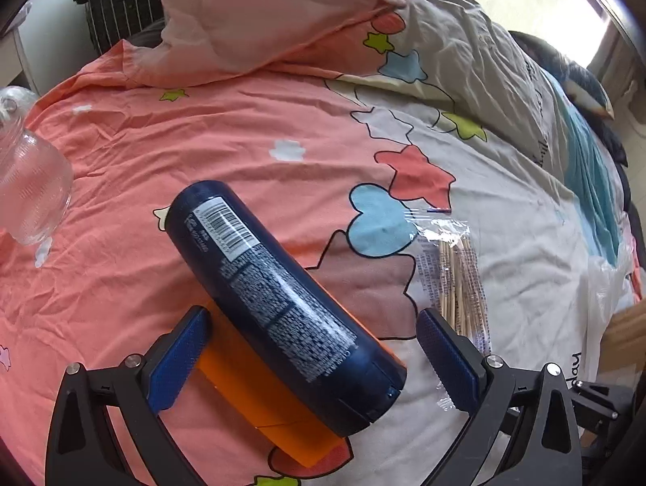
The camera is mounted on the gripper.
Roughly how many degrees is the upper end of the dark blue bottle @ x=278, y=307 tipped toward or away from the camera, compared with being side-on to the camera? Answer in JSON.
{"direction": "away", "degrees": 10}

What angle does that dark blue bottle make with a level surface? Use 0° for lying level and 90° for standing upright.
0°.

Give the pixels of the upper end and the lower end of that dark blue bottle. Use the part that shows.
x=187, y=187 and x=383, y=413

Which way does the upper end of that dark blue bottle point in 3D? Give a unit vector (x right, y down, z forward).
(-0.68, -0.71, 0.19)

